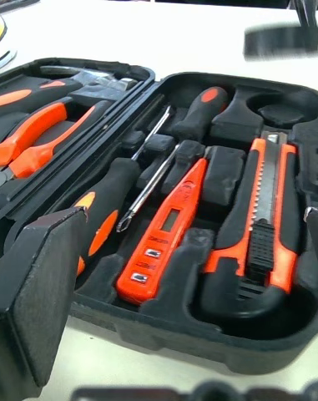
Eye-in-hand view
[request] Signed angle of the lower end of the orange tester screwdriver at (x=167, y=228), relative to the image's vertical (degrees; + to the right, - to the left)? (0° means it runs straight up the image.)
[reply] -29
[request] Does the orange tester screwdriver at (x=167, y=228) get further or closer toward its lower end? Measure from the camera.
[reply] closer
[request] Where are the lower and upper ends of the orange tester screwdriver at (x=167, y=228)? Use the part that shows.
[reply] (x=127, y=301) and (x=206, y=158)
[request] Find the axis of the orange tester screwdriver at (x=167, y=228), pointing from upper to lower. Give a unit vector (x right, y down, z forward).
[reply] (-0.38, 0.60, -0.71)
